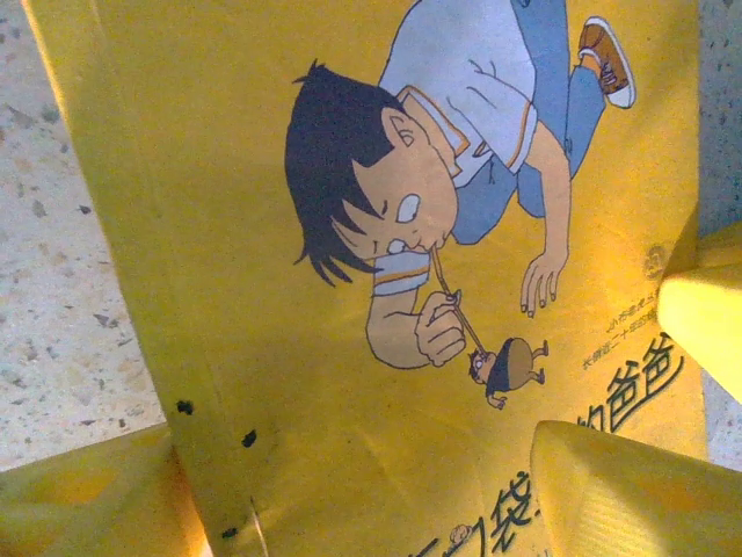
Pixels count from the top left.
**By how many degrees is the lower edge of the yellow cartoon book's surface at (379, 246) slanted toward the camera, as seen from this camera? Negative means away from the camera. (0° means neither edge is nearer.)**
-2

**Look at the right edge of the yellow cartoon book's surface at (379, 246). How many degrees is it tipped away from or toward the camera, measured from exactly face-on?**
away by 29°

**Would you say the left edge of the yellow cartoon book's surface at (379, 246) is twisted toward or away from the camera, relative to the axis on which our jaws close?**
toward

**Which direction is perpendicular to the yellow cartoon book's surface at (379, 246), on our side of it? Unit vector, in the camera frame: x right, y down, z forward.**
[0.47, 0.10, -0.88]

